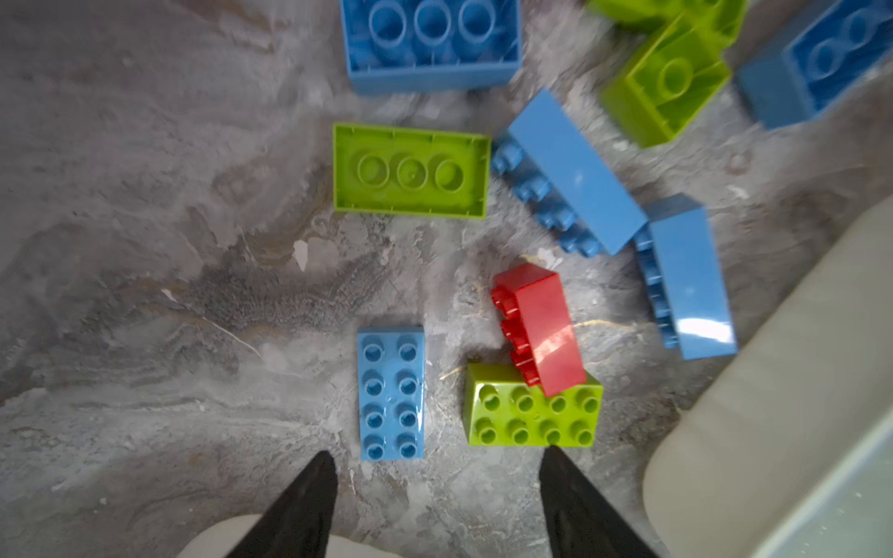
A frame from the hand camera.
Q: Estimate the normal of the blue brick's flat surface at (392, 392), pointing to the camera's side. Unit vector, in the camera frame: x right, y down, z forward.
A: [0.13, 0.19, -0.97]
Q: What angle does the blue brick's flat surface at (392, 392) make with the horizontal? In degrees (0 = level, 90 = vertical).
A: 0°.
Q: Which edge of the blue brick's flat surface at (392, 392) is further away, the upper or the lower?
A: Lower.
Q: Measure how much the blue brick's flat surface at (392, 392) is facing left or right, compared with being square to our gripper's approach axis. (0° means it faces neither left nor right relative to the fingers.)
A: Right by 5°.
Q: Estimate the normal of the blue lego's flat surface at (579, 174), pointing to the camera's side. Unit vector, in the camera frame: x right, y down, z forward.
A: [0.10, 0.20, -0.98]
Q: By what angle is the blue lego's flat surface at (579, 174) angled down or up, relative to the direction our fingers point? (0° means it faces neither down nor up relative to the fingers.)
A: Up by 14°.
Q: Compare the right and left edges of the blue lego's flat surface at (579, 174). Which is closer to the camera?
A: Left.
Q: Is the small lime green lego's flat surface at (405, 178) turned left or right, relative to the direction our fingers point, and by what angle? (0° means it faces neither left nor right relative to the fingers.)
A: Right by 8°.
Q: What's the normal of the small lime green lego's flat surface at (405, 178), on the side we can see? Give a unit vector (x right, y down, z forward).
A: [0.17, 0.19, -0.97]
